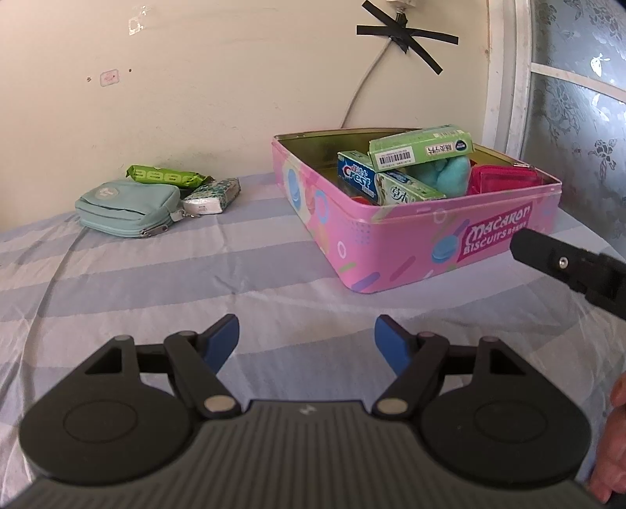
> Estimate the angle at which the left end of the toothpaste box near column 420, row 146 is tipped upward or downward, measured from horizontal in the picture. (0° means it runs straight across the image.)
downward by 12 deg
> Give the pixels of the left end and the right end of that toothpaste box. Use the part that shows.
column 370, row 158 and column 470, row 136
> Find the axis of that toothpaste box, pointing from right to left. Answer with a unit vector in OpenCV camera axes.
[-0.94, 0.21, 0.29]
